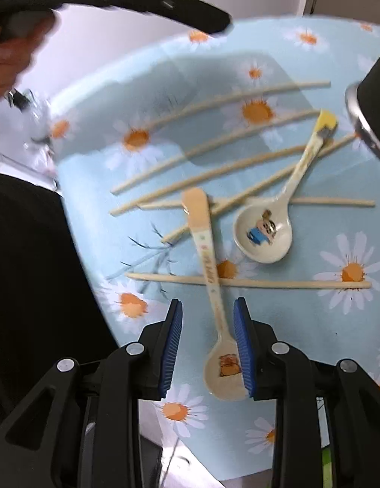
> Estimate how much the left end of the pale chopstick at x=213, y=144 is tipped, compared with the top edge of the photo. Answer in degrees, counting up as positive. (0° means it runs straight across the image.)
-21
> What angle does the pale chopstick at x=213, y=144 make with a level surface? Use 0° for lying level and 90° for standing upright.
0 deg
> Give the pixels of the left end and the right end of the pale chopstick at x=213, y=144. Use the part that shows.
x=111, y=192 and x=319, y=111
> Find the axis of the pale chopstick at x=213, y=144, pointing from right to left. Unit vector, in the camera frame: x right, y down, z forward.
[-0.91, 0.41, 0.10]
